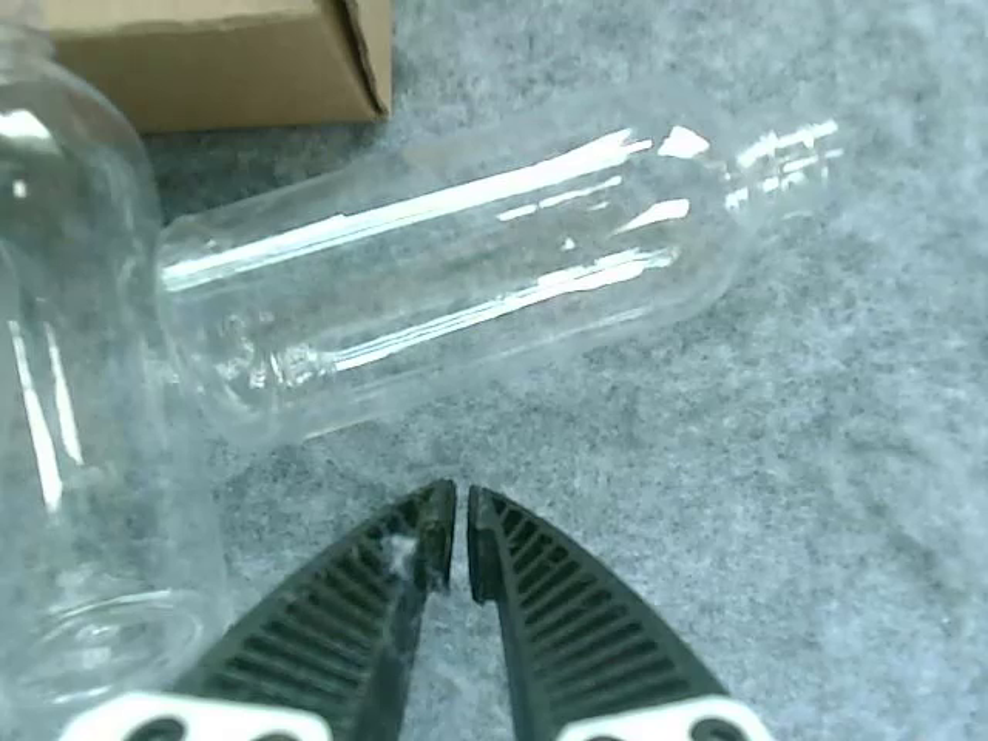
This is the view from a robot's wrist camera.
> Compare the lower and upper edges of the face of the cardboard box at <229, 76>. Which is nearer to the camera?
The upper edge
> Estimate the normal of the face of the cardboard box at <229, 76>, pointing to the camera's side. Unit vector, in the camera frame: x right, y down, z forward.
(0.06, 1.00, -0.04)
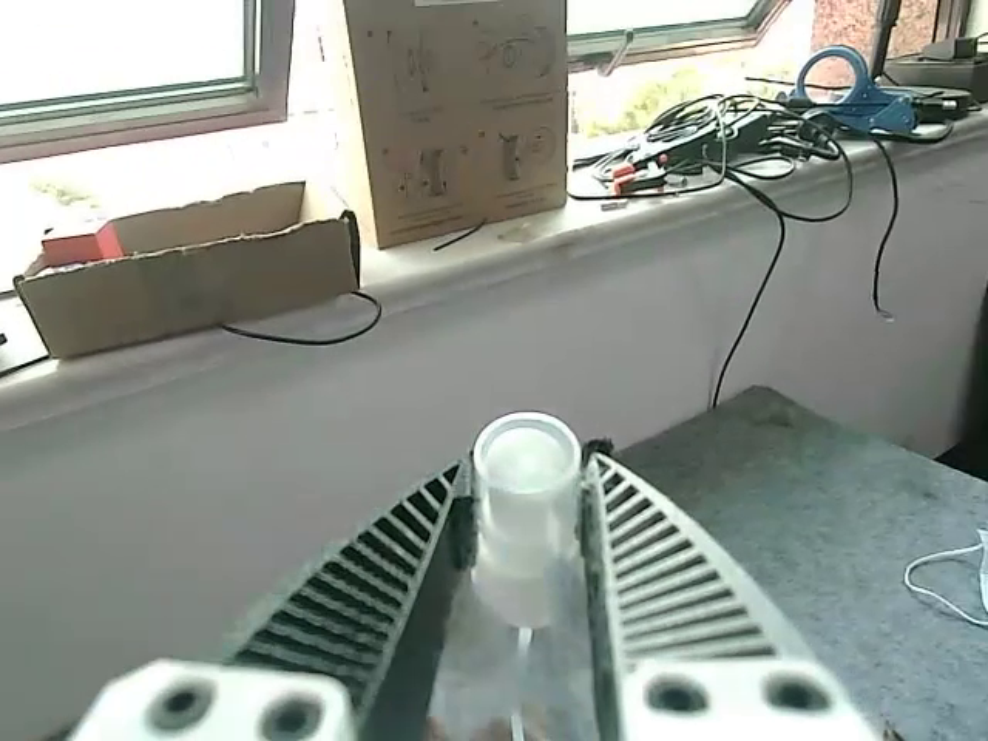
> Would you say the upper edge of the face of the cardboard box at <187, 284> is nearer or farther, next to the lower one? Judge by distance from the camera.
Nearer
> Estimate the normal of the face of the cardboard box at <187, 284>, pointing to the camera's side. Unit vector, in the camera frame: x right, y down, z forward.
(0.39, 0.54, -0.75)
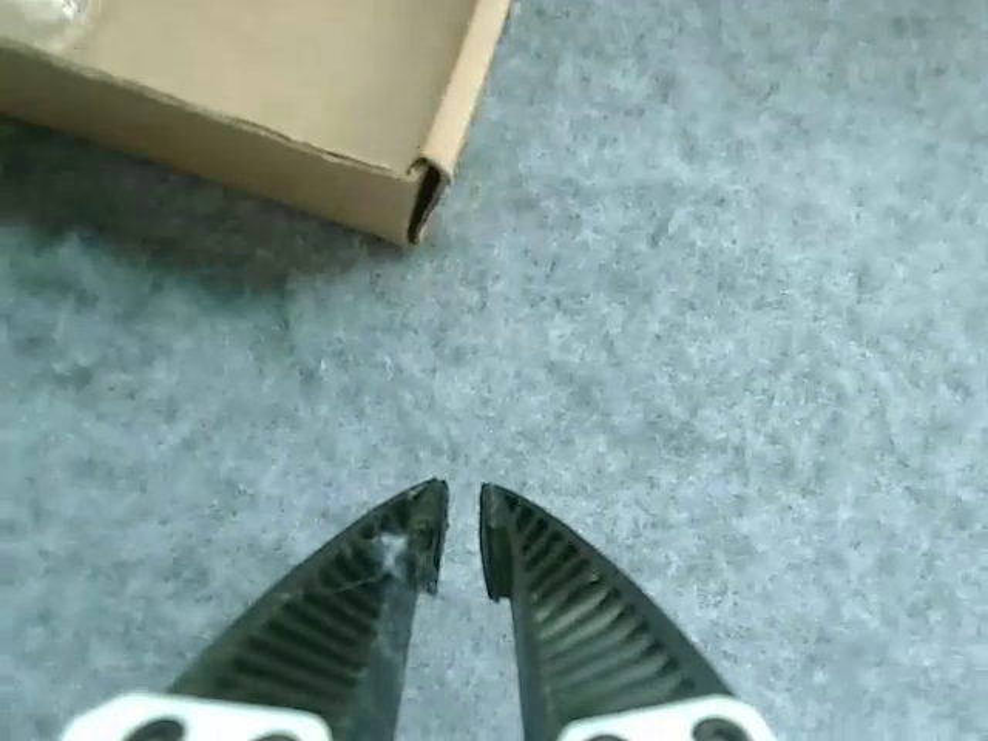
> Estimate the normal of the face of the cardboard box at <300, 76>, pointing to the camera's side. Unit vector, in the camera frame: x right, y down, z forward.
(0.20, -0.20, -0.96)
